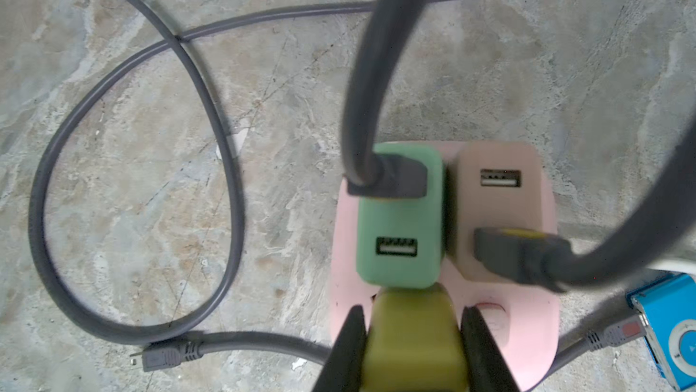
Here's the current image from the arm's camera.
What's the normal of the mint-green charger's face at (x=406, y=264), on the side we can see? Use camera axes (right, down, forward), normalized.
x=-0.21, y=0.10, z=-0.97
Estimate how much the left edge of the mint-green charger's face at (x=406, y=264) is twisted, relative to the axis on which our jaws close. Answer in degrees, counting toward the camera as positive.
-1
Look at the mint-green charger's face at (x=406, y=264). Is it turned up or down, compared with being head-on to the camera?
down
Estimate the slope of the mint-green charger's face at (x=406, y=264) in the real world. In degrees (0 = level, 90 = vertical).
8°
